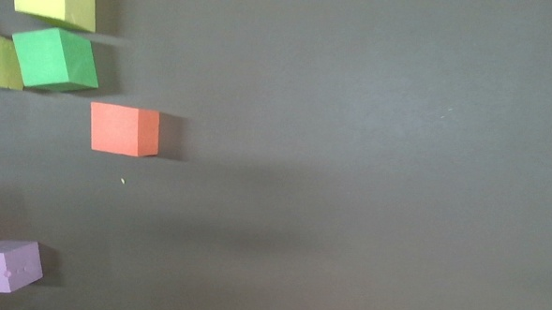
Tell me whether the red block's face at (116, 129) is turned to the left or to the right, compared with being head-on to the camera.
to the left

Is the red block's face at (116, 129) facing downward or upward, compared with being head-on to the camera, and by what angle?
2° downward

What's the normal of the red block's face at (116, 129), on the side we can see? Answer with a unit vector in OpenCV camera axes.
(-0.12, 0.06, -0.99)

